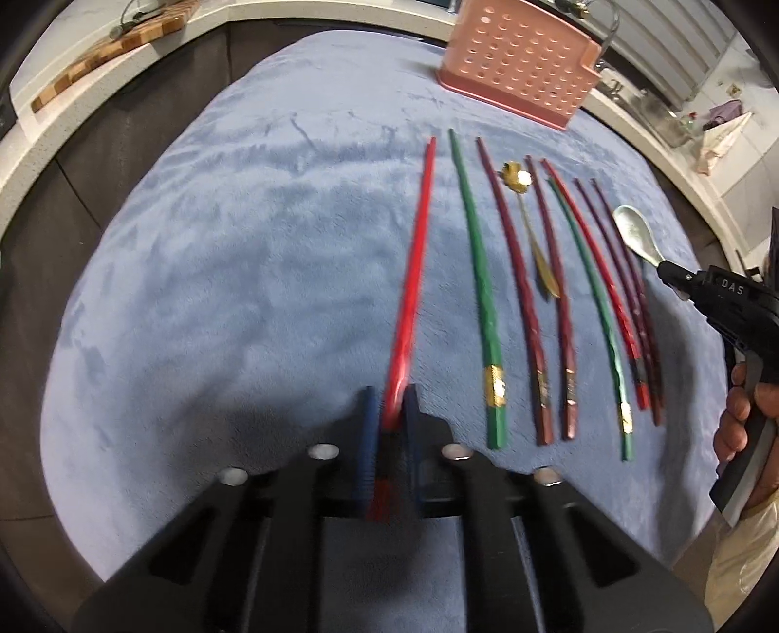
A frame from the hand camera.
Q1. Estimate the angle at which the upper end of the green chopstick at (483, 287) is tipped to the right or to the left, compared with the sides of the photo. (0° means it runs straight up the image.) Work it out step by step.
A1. Ends: upper (450, 128); lower (497, 448)
Result: 8 deg to the left

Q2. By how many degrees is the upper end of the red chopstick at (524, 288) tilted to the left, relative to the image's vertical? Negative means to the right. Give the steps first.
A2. Ends: upper (477, 137); lower (545, 444)
Result: 13

